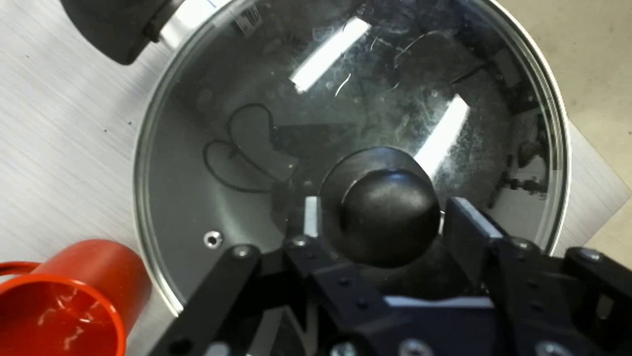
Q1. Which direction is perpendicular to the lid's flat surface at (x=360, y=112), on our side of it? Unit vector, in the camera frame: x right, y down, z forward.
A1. (0.08, 0.19, -0.98)

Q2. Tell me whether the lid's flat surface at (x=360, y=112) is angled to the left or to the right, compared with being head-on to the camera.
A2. to the right

